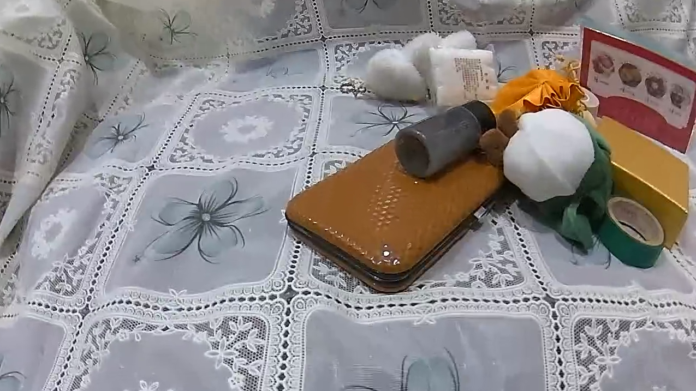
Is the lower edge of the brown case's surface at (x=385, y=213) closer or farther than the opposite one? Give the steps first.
Normal (right, down, forward): [-0.06, -0.78, -0.62]
Result: closer
